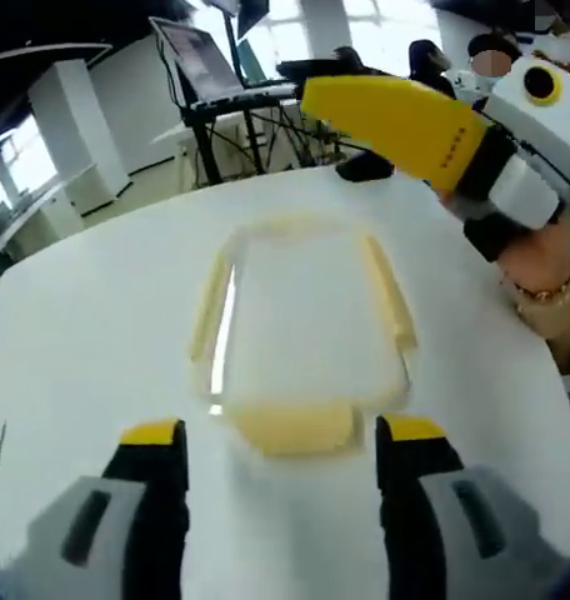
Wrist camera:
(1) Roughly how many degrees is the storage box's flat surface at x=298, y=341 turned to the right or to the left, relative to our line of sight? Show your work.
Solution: Normal (right, down, forward): (-0.16, -0.67, -0.73)
Result: To the left by 8°.
